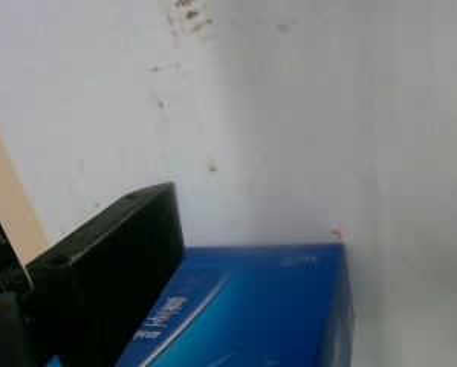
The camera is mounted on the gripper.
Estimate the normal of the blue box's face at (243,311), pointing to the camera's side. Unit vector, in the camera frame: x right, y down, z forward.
[-0.19, -0.95, -0.26]

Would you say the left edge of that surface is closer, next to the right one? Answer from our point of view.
No.

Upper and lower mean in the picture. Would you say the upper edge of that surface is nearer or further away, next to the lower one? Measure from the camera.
Further away.

